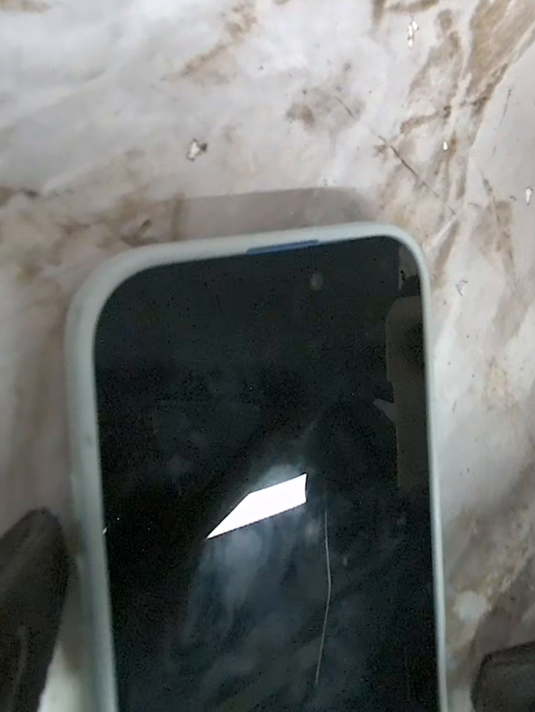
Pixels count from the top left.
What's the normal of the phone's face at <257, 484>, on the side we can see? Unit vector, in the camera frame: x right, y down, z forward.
(0.51, 0.19, -0.84)

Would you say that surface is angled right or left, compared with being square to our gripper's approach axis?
right

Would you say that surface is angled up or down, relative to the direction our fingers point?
up

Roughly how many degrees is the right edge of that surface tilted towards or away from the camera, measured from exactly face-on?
away from the camera by 32 degrees

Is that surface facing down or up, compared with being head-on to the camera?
down

